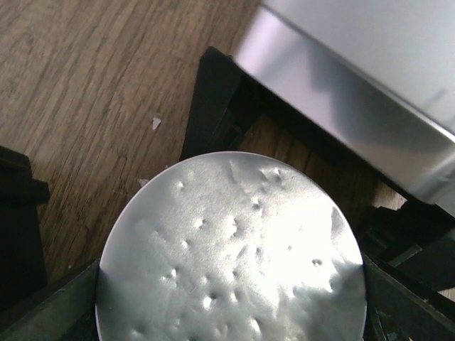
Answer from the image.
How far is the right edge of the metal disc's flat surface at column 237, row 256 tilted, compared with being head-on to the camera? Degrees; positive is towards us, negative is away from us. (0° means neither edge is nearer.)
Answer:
-2
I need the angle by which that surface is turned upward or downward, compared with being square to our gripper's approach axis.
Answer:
upward by 42 deg
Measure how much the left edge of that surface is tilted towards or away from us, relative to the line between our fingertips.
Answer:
towards us by 1 deg
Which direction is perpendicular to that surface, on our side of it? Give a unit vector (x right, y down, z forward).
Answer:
[0.01, -0.30, -0.95]
